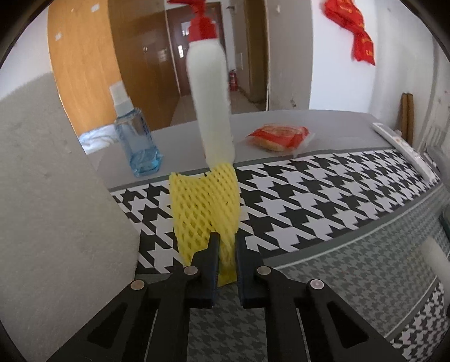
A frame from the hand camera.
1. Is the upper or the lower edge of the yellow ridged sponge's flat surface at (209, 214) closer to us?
lower
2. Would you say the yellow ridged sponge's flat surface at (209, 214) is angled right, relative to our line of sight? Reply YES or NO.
NO
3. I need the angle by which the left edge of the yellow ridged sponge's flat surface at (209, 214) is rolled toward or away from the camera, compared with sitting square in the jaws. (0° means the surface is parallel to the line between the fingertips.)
away by 7 degrees
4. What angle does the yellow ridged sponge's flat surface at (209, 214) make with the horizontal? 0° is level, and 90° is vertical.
2 degrees
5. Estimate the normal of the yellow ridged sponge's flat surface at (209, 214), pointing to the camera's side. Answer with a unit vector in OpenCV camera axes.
x=-0.11, y=-0.70, z=-0.71
